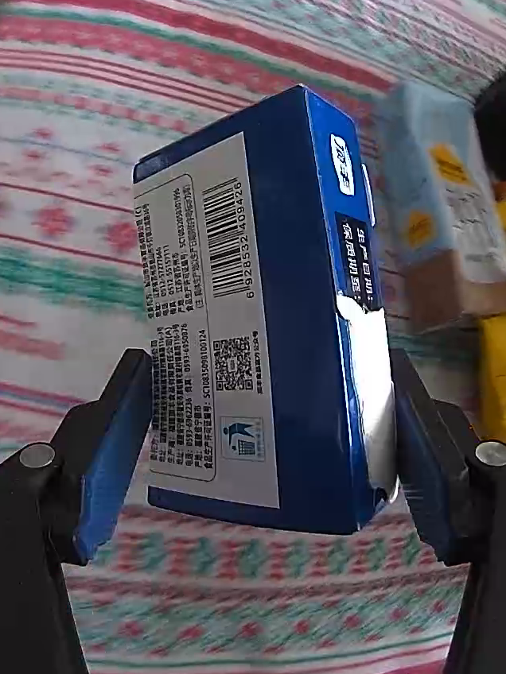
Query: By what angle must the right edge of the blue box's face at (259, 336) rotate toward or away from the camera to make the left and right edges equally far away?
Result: turn it away from the camera by 35 degrees
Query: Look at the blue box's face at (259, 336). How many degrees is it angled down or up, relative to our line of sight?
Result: down by 1 degree
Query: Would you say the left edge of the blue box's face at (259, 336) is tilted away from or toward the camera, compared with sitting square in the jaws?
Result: away
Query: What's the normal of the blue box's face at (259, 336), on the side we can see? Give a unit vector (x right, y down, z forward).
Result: [-0.59, 0.01, -0.81]
